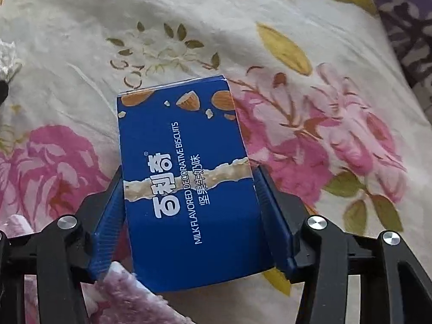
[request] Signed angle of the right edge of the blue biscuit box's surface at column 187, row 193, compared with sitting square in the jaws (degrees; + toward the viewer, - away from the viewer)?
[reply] 2
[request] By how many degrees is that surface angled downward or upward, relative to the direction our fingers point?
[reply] 44 deg up
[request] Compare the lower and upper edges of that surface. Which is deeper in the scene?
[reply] Upper
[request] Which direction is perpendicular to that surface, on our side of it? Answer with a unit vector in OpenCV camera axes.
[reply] [0.04, -0.30, -0.95]
